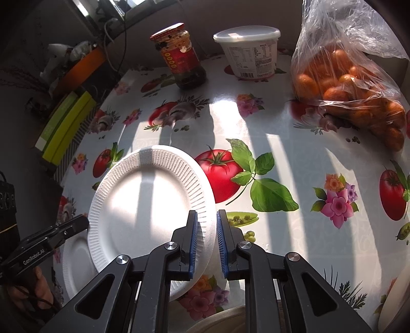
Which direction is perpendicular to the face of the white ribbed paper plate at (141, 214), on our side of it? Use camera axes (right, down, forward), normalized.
[-0.28, -0.44, -0.85]
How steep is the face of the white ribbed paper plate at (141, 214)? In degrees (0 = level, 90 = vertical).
4 degrees
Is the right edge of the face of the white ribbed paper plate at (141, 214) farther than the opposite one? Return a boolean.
false
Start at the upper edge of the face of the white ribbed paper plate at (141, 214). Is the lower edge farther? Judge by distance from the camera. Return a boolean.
false
